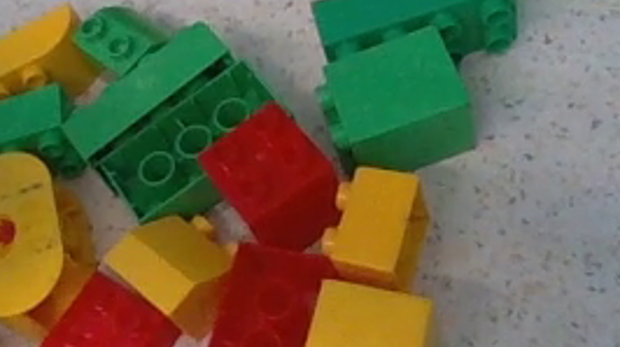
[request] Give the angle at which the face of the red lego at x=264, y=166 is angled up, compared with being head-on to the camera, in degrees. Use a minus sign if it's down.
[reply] 23
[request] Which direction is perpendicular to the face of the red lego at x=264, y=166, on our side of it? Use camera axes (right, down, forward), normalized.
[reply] (-0.22, -0.37, -0.90)
